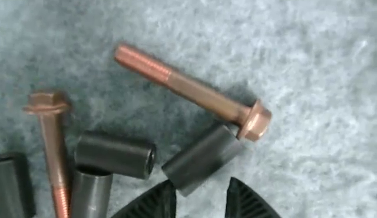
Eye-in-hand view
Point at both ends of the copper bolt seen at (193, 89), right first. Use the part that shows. (267, 128) and (116, 48)
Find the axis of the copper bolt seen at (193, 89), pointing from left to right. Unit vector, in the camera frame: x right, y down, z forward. [0.87, 0.46, -0.16]
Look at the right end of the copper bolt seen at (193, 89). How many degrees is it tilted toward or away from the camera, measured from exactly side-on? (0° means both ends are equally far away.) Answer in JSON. {"direction": "toward", "degrees": 11}
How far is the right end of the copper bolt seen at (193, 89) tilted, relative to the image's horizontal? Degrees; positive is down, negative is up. 28
